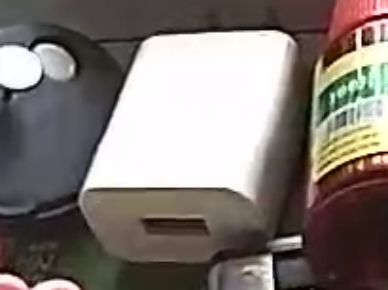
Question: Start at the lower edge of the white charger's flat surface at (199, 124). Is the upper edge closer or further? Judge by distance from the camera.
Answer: further

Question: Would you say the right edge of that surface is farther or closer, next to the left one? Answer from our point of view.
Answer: closer

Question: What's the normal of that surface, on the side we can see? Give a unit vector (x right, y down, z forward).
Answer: x=-0.28, y=-0.68, z=-0.67

